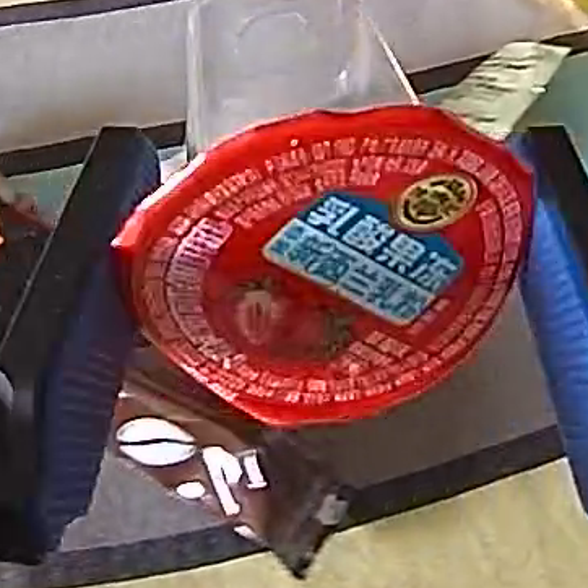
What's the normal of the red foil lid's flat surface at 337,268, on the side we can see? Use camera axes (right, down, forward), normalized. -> x=0.15, y=0.65, z=-0.74
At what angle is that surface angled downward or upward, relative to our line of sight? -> Down by 40°
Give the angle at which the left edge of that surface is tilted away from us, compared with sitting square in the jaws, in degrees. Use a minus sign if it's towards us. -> -10
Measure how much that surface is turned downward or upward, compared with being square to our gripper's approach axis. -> Down by 3°
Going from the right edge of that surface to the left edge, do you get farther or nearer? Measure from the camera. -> Nearer
